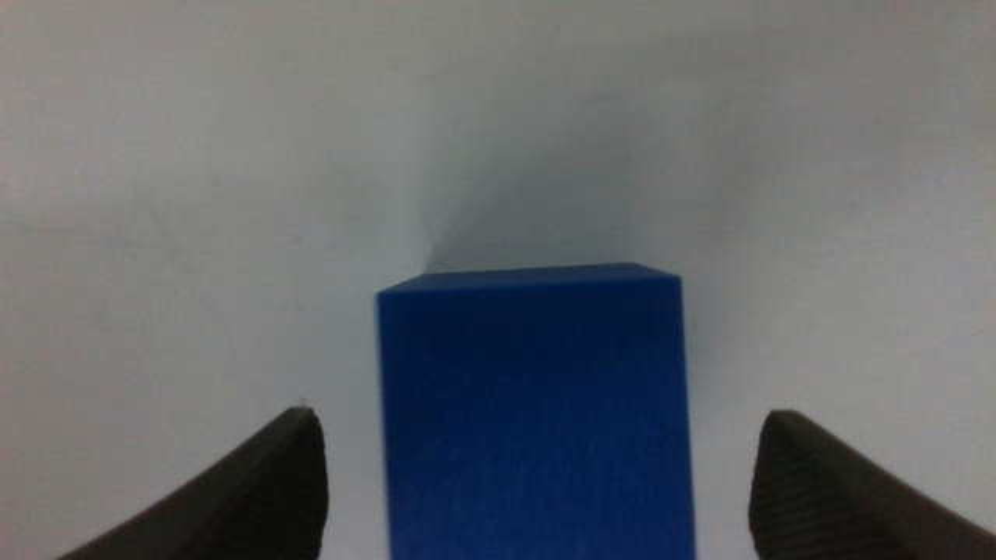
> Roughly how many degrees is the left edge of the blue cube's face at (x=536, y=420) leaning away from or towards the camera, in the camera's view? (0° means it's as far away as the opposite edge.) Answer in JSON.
{"direction": "towards", "degrees": 5}
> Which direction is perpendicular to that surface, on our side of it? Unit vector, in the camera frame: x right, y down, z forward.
(0.03, 0.01, -1.00)
